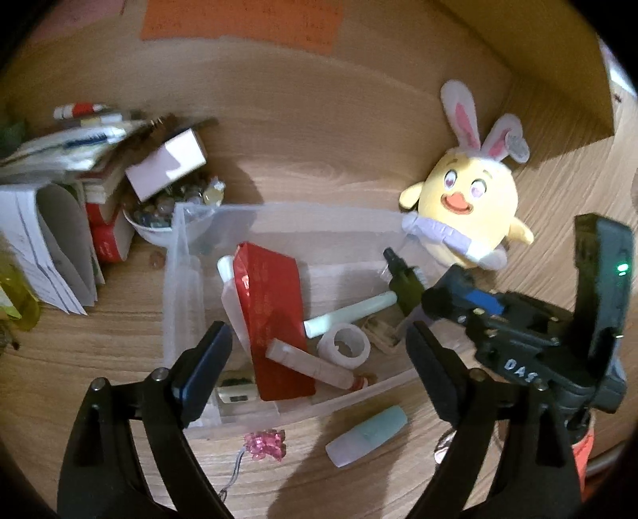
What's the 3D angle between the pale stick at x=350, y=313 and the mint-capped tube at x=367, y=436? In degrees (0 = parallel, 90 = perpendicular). 4°.
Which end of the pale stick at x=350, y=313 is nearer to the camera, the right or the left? Left.
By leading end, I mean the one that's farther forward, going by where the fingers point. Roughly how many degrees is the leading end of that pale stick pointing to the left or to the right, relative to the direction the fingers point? 56° right.
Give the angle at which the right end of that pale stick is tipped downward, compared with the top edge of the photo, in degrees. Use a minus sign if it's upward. -20
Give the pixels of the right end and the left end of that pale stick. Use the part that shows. x=396, y=296 and x=303, y=329
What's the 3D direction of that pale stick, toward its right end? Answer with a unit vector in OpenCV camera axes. x=0.82, y=-0.14, z=0.55
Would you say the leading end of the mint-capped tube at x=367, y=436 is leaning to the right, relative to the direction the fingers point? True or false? True.
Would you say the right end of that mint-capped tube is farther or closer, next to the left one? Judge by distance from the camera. Farther.
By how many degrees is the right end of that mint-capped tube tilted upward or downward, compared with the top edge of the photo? 33° up.
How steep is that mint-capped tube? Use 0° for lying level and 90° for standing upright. 0°.
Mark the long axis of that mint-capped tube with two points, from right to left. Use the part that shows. x=403, y=410 and x=329, y=458
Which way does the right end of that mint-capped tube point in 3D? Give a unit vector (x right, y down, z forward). x=0.85, y=-0.18, z=0.50
